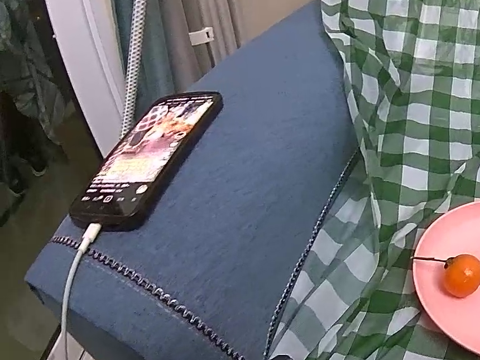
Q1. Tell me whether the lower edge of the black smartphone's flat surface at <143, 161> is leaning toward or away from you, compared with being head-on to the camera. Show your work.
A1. Normal (right, down, forward): [-0.23, -0.76, -0.60]
Result: toward me

